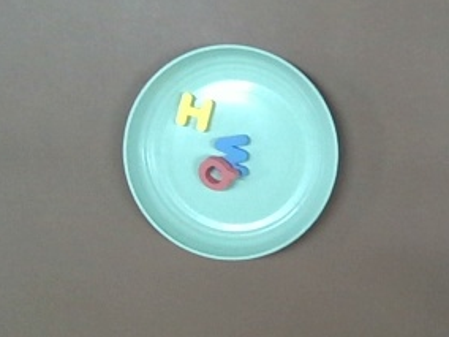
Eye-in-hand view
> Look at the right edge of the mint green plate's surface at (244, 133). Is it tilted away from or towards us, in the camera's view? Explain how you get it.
Normal (right, down, forward): [-0.19, 0.13, -0.97]
Result: Towards.
